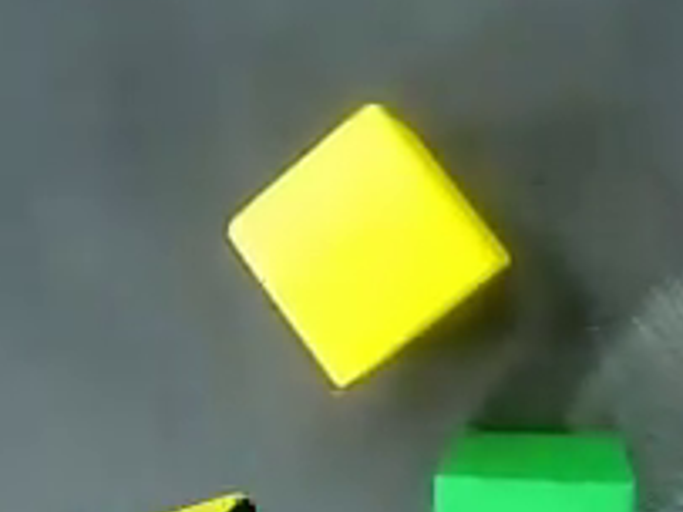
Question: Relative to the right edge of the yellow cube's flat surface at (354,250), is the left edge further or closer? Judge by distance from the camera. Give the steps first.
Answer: Normal (right, down, forward): (-0.29, 0.02, -0.96)
Result: further

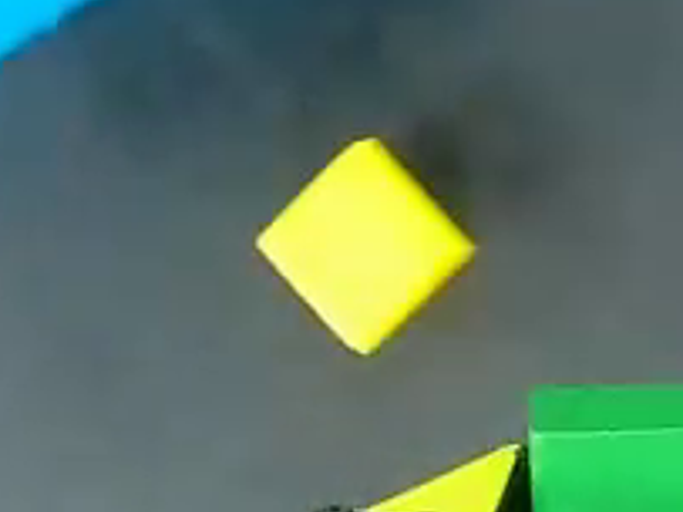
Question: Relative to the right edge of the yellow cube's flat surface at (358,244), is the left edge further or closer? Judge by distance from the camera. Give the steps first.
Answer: Normal (right, down, forward): (-0.21, 0.00, -0.98)
Result: further

